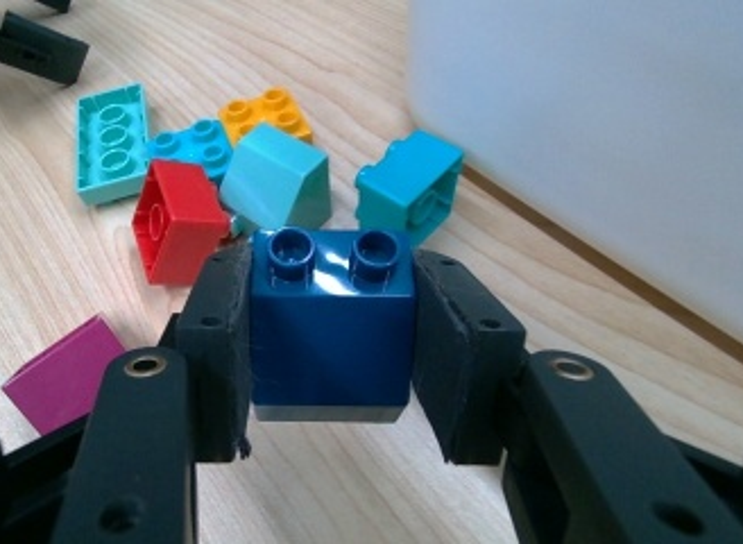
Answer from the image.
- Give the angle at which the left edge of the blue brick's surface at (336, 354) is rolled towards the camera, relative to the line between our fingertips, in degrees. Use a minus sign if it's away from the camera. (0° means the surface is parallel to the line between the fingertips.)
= -3
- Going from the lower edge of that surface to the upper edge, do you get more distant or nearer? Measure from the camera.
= nearer
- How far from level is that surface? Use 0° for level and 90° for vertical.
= 50 deg
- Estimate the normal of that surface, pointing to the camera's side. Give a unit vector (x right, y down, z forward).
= [0.11, 0.27, -0.96]
